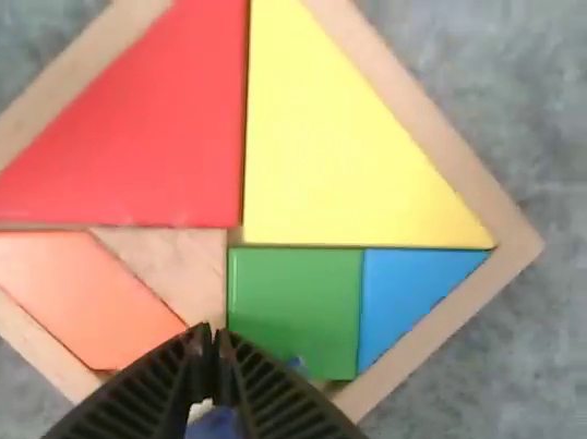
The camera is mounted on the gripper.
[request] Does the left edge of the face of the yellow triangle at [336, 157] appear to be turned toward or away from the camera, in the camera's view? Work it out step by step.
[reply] Normal (right, down, forward): [0.19, 0.07, -0.98]
Result: toward the camera
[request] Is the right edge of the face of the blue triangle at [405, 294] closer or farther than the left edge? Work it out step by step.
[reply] Normal (right, down, forward): [0.20, 0.07, -0.98]
Result: farther
